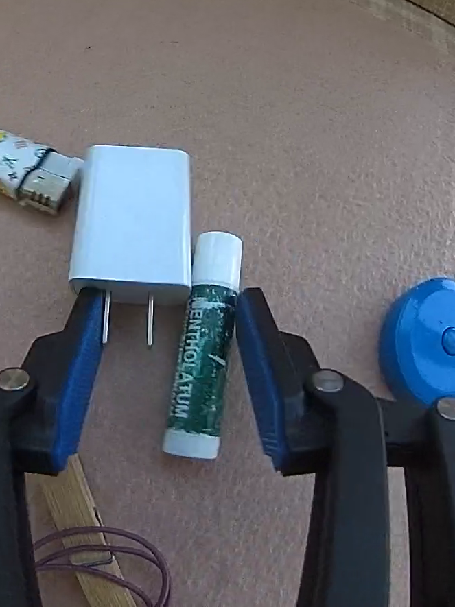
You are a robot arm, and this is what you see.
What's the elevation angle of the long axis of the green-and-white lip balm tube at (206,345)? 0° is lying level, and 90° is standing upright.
4 deg
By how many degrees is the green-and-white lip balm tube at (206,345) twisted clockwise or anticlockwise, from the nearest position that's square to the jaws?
clockwise by 12 deg
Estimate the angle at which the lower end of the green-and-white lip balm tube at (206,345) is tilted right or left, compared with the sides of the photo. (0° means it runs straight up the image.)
left by 8 deg
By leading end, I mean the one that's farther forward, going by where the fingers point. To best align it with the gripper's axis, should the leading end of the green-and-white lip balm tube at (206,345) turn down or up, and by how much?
turn it down by 49 deg
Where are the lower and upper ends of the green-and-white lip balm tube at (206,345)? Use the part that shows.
(187,457) and (221,231)
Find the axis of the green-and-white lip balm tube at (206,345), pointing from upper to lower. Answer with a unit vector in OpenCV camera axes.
x=-0.12, y=0.97, z=-0.21
